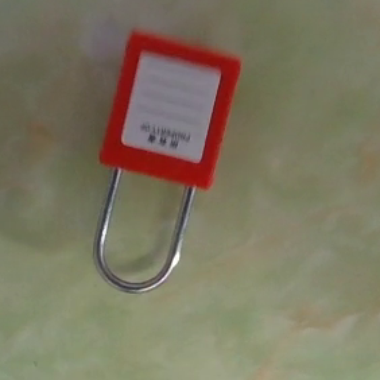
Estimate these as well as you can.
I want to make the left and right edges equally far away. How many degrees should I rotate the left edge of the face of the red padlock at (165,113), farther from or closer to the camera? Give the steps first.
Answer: Normal (right, down, forward): x=0.08, y=0.01, z=-1.00
Result: turn it farther from the camera by 2°
